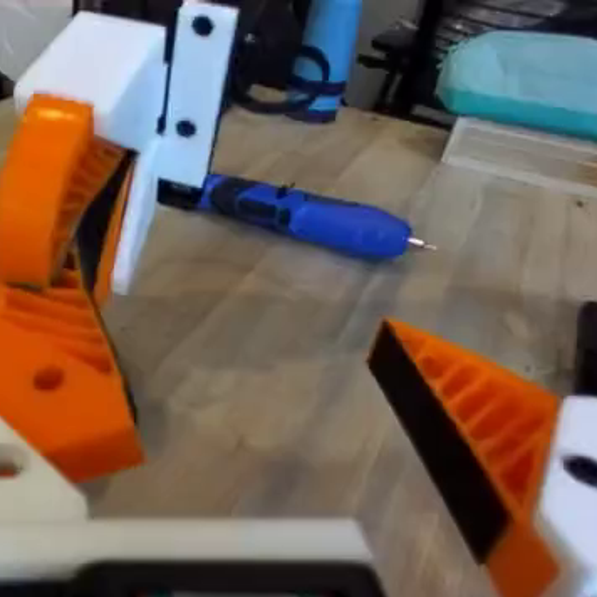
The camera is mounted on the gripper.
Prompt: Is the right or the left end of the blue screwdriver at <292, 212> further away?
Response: The left end.

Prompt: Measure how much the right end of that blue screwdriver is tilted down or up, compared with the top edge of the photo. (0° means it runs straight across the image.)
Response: Down by 16°.

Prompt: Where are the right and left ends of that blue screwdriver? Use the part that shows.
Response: <433, 252> and <165, 176>

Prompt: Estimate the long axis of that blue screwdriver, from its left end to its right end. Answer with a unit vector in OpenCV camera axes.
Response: x=0.94, y=0.34, z=-0.10

